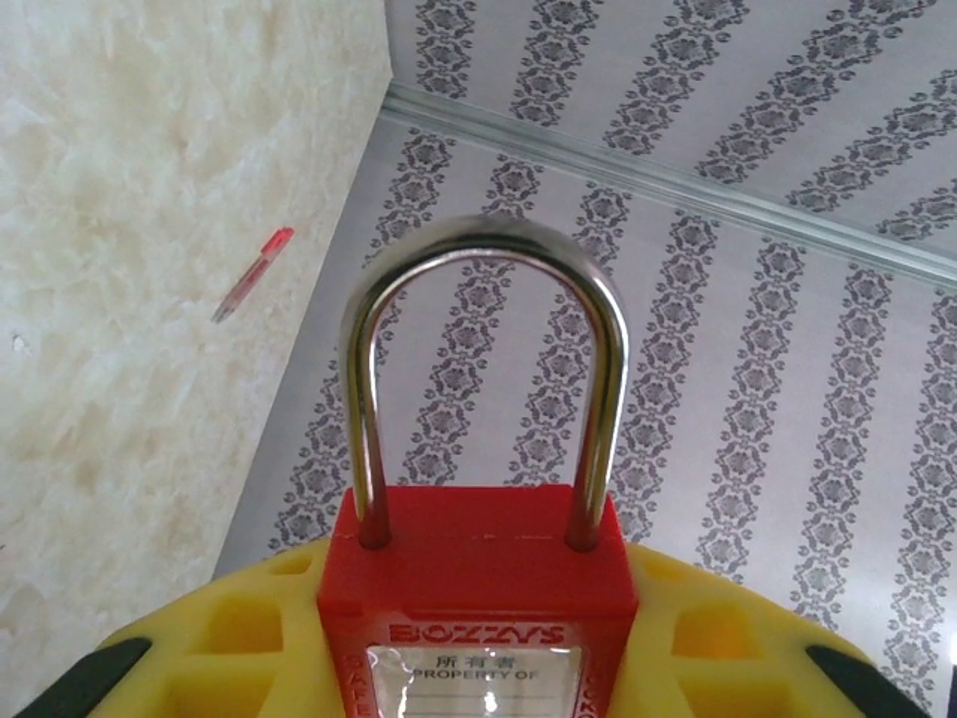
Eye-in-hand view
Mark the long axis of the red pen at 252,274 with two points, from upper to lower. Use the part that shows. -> 289,227 and 215,323
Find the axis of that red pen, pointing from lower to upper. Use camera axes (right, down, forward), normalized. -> [0.19, -0.69, 0.70]
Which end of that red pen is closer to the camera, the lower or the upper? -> Lower
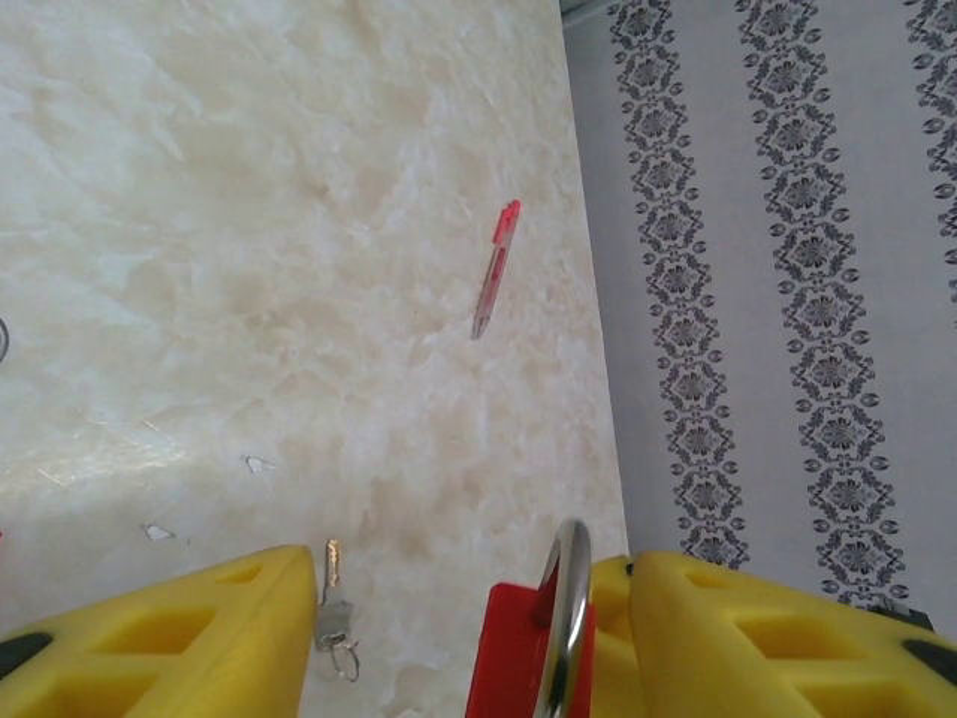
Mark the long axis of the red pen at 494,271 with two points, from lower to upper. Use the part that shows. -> 476,339 and 514,200
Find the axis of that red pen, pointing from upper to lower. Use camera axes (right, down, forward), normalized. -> [-0.22, 0.84, -0.50]
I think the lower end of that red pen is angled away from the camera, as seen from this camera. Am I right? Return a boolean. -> False
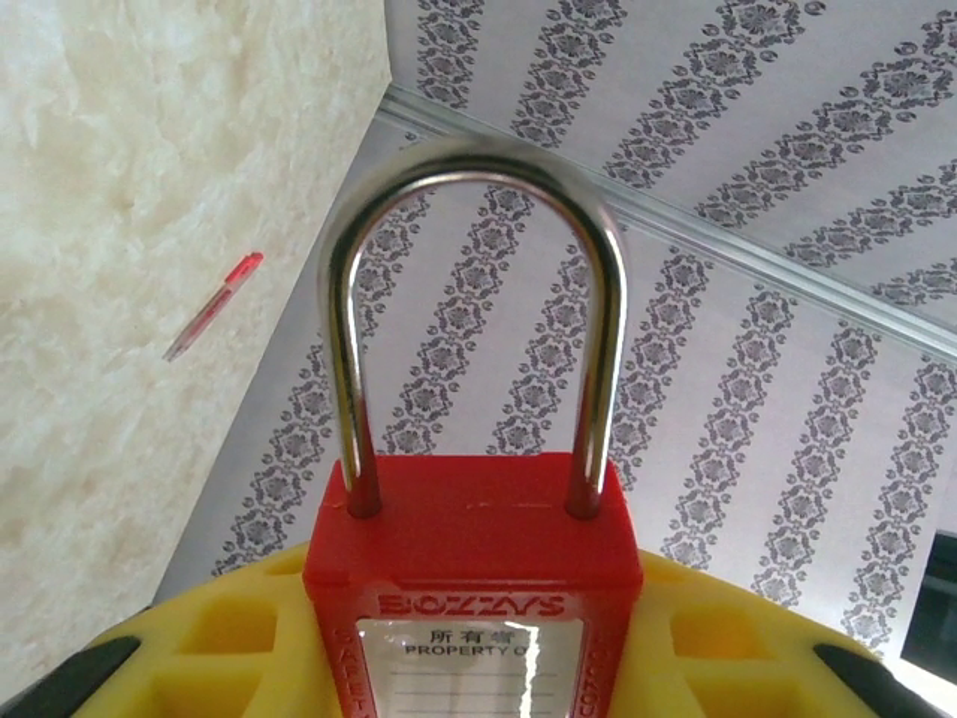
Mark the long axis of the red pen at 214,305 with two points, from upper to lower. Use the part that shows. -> 259,252 and 167,360
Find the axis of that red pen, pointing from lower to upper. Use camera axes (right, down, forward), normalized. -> [0.29, -0.72, 0.63]
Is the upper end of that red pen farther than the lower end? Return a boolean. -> True
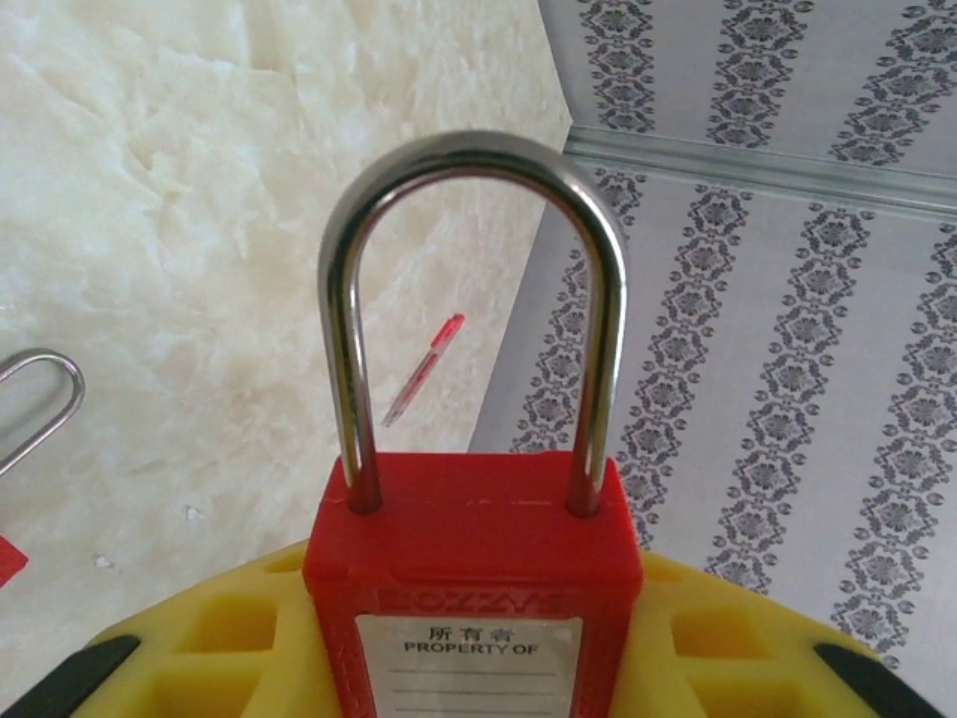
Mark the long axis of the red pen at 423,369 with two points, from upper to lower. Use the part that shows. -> 460,313 and 385,426
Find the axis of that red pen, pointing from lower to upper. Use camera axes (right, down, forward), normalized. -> [0.43, -0.71, 0.55]
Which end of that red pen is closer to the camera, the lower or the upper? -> Lower
